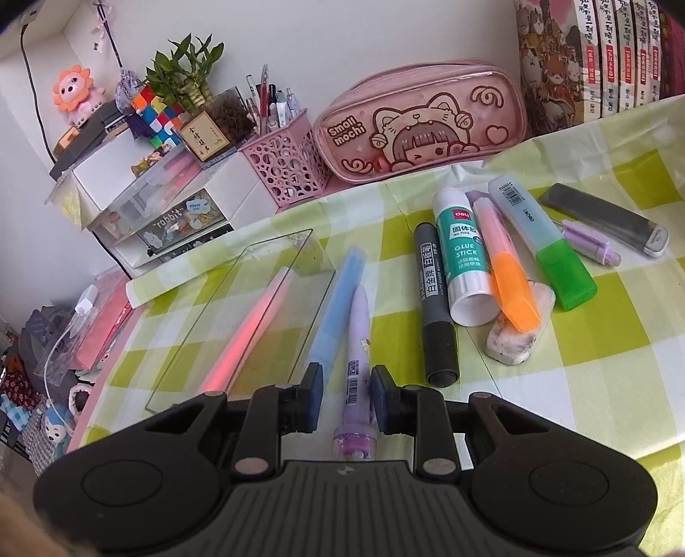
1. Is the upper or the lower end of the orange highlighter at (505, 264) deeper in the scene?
Upper
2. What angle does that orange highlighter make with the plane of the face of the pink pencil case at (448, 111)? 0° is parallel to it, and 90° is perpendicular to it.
87 degrees
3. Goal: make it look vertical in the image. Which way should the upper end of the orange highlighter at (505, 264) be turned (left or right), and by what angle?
Turn it right by 18 degrees
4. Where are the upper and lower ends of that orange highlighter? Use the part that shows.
(481, 198) and (525, 332)
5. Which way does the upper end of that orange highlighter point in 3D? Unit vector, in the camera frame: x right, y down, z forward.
[0.17, -0.66, 0.73]
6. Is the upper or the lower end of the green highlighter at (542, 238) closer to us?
Lower
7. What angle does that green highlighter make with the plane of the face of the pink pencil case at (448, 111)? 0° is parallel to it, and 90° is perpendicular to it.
75 degrees
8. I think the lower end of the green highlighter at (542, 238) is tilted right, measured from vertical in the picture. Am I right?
Yep
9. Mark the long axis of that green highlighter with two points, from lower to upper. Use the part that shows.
(583, 304) and (496, 176)
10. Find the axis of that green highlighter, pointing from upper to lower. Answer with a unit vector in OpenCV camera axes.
[0.10, 0.74, -0.66]
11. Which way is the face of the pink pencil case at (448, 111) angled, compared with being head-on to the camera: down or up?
Down
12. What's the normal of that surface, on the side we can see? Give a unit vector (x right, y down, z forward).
[-0.12, 0.65, -0.75]
